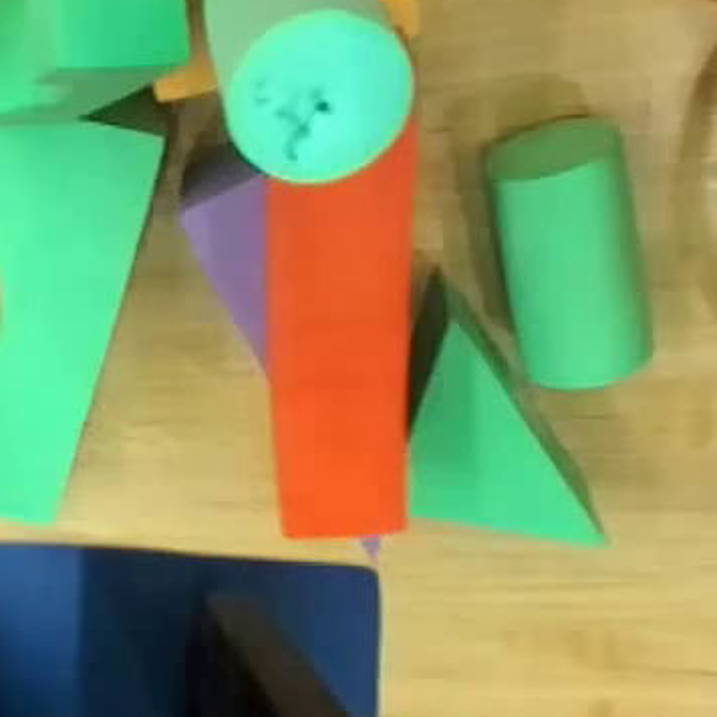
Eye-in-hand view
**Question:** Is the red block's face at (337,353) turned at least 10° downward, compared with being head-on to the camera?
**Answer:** yes

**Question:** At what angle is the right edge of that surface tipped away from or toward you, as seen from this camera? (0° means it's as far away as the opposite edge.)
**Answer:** away by 2°

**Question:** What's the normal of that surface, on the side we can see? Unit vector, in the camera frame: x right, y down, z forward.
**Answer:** (0.04, 0.49, -0.87)

